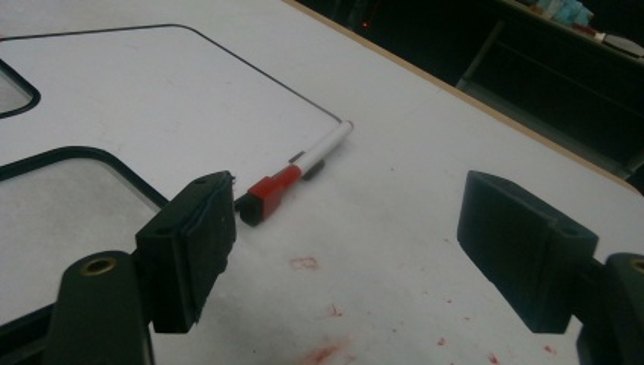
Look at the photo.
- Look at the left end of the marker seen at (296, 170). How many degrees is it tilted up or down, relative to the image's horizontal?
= 40° down
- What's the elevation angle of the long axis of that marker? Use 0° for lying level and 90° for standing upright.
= 0°
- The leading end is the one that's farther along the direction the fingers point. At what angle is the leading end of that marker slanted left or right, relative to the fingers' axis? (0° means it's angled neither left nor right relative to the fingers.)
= 29° right
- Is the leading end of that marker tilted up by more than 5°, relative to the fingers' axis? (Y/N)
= Y
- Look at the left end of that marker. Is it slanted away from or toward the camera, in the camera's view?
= toward the camera
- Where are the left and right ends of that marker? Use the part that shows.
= (240, 217) and (352, 124)
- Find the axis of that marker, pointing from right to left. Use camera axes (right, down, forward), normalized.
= (-0.48, 0.47, -0.74)
